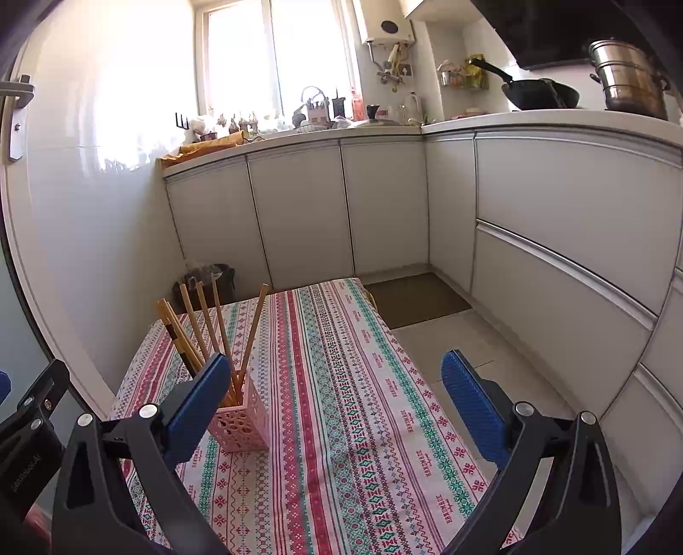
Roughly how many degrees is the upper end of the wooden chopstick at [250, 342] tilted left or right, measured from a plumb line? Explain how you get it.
Ends: upper [266, 284]; lower [236, 400]
Axis, lower to upper (right, down, forward): x=0.29, y=-0.95, z=0.08
Up: x=-0.11, y=-0.90, z=-0.43
Result: Right by 36 degrees.
